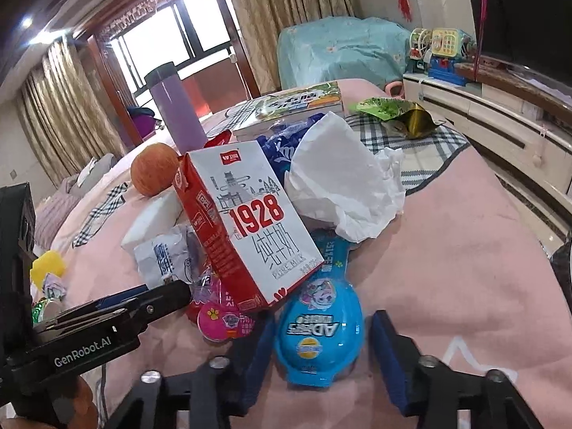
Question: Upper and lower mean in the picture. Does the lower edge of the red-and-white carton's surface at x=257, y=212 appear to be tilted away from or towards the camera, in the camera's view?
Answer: towards the camera

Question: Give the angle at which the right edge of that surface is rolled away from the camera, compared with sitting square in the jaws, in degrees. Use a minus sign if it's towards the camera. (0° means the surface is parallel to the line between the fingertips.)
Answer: 40

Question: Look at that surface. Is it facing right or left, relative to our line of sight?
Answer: right

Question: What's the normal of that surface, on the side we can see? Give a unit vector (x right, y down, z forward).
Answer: [0.54, -0.40, -0.74]

